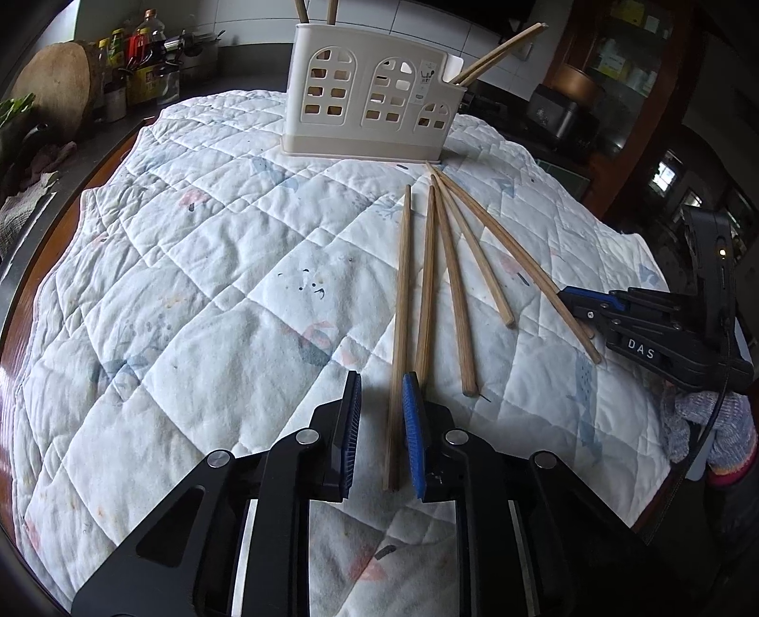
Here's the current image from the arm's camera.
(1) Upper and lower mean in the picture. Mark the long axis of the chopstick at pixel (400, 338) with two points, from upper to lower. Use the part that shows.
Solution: (407, 184) and (389, 490)
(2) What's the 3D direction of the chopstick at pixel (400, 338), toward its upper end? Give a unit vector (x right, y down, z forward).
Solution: [0.09, -0.79, 0.61]
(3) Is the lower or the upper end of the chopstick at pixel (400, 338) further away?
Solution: The upper end
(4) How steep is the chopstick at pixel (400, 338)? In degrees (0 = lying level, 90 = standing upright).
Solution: 1°
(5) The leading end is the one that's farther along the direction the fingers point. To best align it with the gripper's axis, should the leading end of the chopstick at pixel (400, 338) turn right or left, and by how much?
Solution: Turn it left by 6°
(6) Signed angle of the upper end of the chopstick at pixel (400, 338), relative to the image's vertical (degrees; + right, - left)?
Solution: 3
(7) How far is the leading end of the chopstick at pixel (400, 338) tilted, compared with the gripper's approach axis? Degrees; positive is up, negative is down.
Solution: 37
